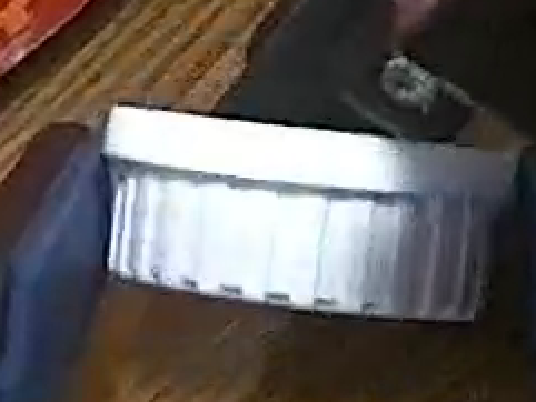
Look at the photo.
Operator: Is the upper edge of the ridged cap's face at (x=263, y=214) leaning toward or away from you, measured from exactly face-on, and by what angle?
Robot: toward me by 16 degrees
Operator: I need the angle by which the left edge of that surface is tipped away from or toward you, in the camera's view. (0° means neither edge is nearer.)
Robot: away from me by 21 degrees
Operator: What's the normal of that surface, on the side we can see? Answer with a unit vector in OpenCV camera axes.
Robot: x=-0.34, y=0.25, z=-0.91
